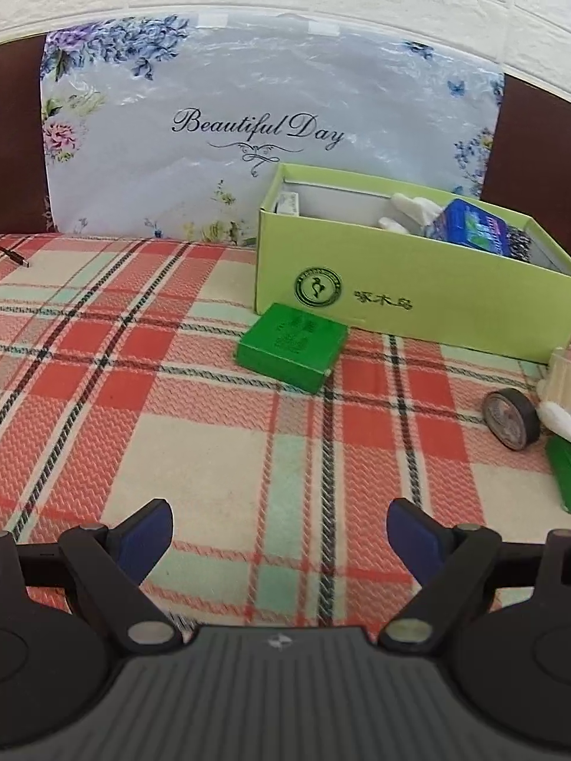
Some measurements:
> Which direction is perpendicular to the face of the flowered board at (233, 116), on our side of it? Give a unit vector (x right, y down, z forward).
[-0.06, 0.63, -0.78]
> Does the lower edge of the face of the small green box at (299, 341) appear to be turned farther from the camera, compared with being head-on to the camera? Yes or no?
no
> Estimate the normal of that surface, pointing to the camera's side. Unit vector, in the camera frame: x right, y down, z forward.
[0.09, -0.74, -0.67]
